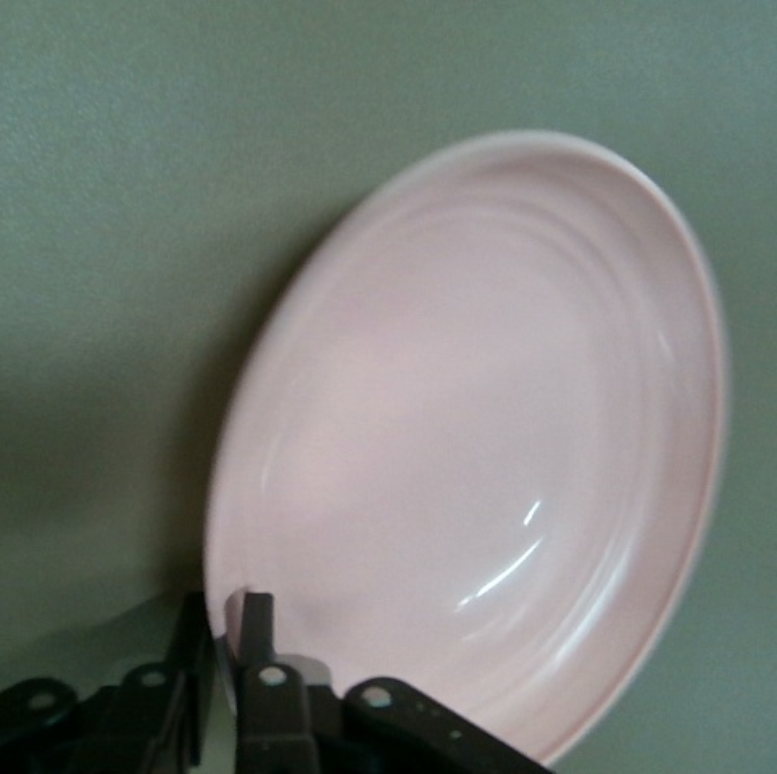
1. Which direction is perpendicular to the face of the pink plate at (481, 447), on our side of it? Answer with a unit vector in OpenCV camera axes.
[0.57, 0.15, -0.81]
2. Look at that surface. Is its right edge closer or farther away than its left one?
Farther away.
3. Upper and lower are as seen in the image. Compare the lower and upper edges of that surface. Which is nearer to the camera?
The upper edge.
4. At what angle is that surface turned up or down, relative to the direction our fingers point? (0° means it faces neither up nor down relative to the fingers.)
Down by 6 degrees.
